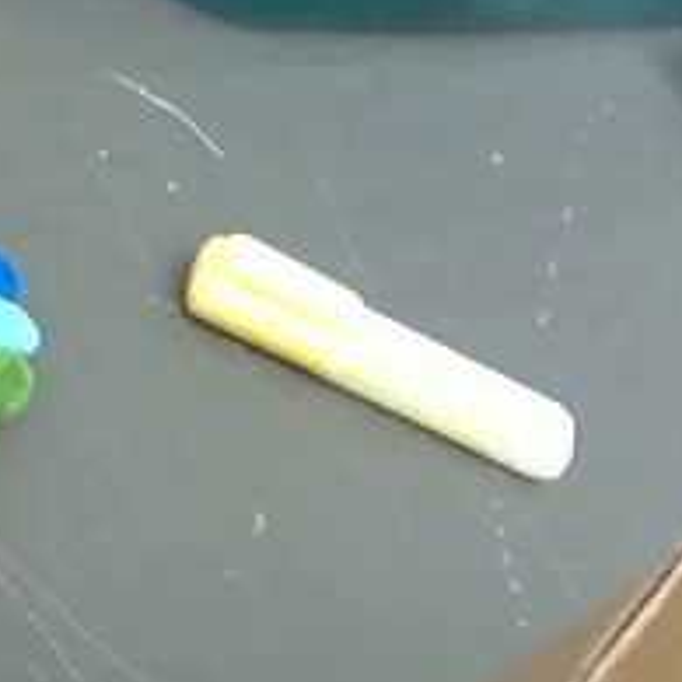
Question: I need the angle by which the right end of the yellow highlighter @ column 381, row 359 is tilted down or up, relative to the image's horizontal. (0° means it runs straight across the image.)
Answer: down by 28 degrees

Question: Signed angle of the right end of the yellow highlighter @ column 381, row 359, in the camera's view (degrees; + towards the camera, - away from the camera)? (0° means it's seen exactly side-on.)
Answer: -22

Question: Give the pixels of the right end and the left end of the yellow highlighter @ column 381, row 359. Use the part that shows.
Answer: column 570, row 461 and column 196, row 259

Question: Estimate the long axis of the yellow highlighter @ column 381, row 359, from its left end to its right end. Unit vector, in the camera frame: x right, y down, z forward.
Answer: (0.82, 0.45, 0.34)

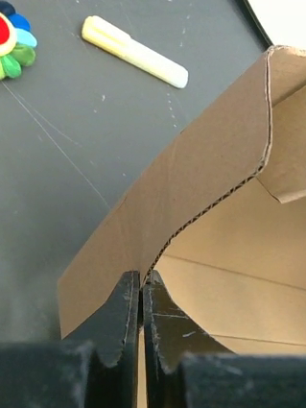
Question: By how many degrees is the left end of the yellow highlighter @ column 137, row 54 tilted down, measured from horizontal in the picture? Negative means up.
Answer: -29

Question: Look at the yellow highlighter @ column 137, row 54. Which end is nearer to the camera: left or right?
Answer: the left end

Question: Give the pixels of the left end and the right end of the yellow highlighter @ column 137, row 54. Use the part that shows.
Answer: column 83, row 24 and column 187, row 82

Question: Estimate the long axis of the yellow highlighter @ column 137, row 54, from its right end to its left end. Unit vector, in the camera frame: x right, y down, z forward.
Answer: (-0.83, -0.29, -0.48)

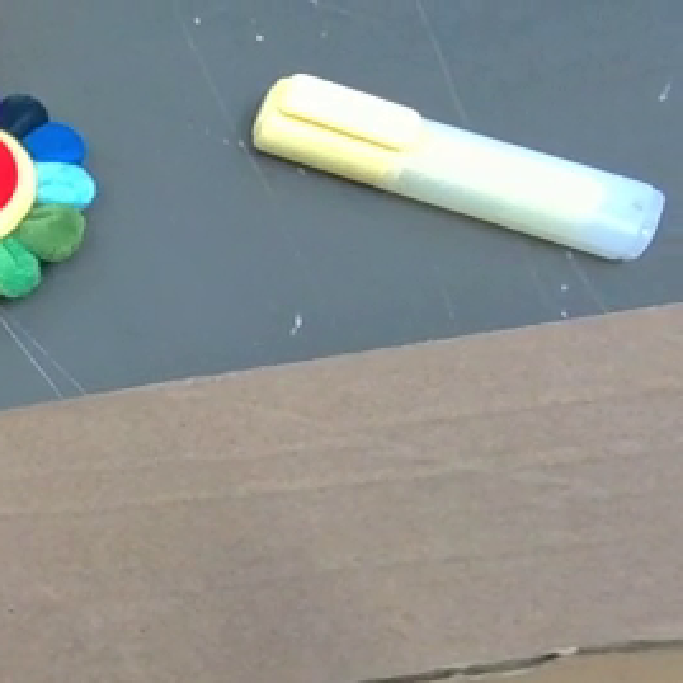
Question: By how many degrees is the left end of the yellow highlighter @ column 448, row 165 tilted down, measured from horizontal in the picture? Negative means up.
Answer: -18

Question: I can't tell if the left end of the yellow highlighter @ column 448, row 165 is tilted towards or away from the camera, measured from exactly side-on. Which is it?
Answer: towards the camera

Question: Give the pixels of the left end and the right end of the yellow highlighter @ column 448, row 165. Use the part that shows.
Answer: column 262, row 104 and column 657, row 232

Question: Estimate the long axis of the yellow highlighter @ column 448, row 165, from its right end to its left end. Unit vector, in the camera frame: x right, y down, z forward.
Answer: (-0.90, -0.38, -0.20)

